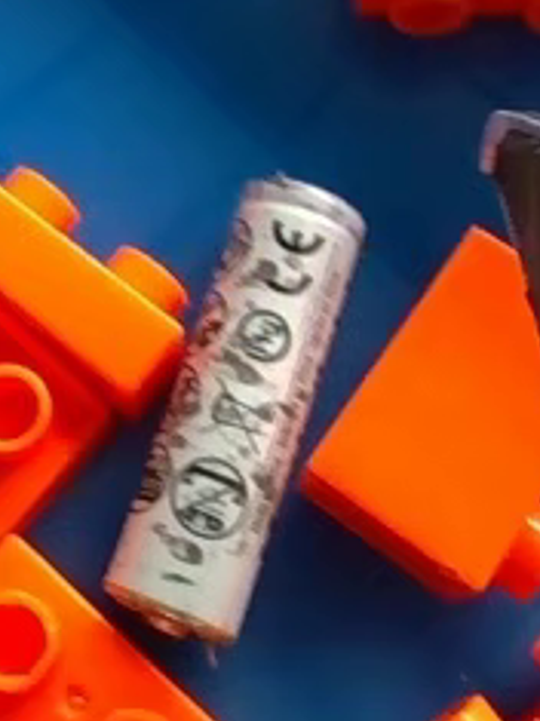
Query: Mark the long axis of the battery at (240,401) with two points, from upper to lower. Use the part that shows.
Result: (307,183) and (168,631)
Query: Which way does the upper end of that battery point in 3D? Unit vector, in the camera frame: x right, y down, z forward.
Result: [0.29, -0.92, 0.27]
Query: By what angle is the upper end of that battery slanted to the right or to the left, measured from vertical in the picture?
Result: Right by 17°
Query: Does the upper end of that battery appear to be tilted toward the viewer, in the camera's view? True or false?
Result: False
